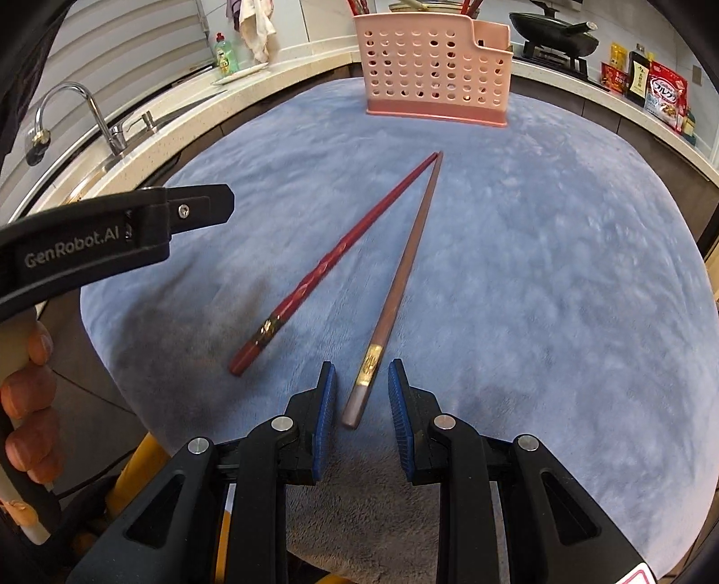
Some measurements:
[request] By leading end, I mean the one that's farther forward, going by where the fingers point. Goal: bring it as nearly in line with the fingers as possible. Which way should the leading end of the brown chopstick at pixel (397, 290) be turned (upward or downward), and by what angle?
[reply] Turn it down by 43 deg
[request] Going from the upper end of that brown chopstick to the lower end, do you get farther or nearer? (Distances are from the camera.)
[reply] Nearer
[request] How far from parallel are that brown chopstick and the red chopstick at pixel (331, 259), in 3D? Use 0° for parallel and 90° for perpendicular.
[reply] 15 deg
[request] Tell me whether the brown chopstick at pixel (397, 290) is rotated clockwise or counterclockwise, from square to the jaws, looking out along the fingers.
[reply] CW
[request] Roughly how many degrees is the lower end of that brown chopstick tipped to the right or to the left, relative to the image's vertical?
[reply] Left by 19 deg
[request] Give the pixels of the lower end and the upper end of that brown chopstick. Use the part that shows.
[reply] (346, 427) and (442, 151)
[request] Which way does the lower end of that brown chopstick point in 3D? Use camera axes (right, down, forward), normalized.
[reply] (-0.34, 0.78, -0.52)
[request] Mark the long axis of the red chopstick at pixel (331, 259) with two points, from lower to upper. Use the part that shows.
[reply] (232, 373) and (437, 152)
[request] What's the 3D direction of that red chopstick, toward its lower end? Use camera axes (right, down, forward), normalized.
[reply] (-0.57, 0.71, -0.41)
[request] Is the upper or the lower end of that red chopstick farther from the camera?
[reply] Upper
